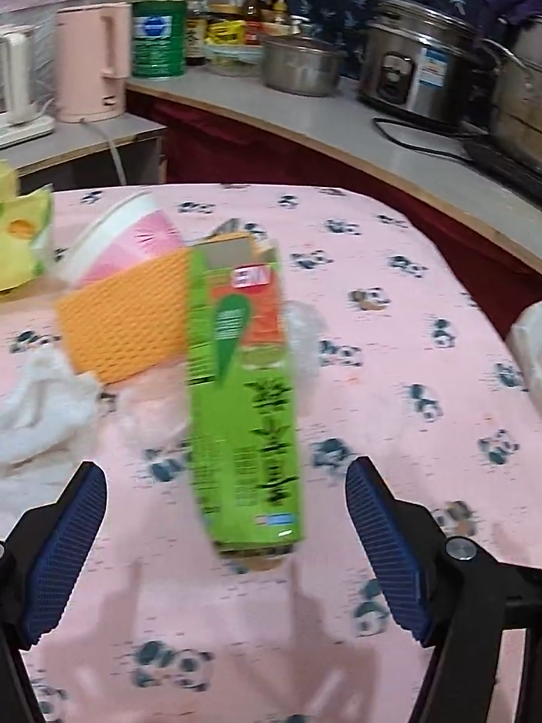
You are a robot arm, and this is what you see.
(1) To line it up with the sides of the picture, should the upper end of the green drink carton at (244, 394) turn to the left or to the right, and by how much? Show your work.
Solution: Ends: upper (236, 233); lower (250, 554)
Result: turn it 3° right
